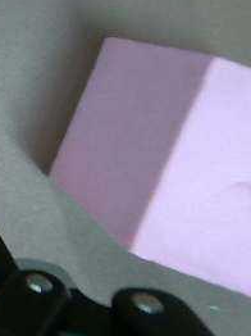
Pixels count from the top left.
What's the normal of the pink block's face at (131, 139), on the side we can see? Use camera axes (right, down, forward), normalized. [-0.76, -0.28, -0.58]
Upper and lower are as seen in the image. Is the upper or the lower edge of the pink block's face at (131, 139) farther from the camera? upper
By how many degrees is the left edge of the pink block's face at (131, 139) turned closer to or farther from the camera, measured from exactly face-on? 53 degrees farther
